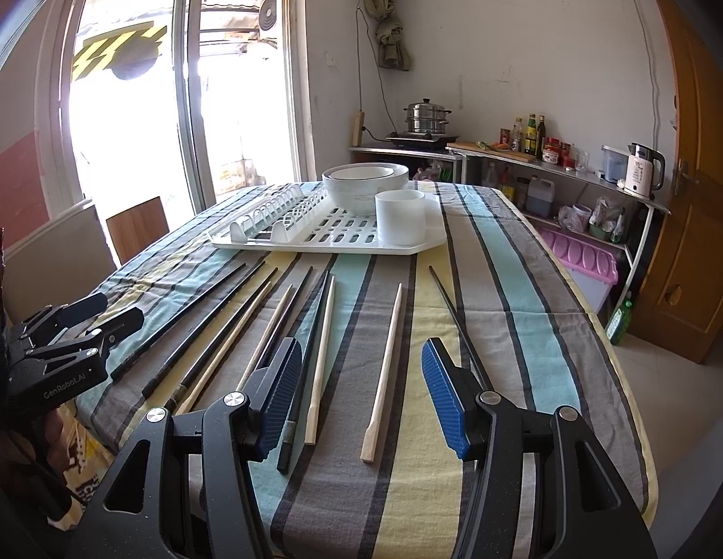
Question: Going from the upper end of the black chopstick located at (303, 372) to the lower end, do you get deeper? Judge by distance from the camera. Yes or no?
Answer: No.

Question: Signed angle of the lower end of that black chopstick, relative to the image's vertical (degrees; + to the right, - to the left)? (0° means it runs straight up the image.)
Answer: -13

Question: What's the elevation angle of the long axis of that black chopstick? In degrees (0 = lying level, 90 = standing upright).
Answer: 0°.

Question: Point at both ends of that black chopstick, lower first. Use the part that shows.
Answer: (281, 473) and (329, 270)

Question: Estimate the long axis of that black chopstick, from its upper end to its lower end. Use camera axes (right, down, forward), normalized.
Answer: x=-0.04, y=0.54, z=-0.84

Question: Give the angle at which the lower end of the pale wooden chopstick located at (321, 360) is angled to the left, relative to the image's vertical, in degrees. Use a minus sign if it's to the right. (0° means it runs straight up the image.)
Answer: 8

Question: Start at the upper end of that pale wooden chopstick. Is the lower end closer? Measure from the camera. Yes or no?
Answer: Yes.

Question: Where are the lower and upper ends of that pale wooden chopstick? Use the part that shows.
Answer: (309, 444) and (334, 276)

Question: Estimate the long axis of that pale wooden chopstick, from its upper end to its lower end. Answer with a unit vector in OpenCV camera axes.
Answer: x=-0.01, y=0.55, z=-0.84

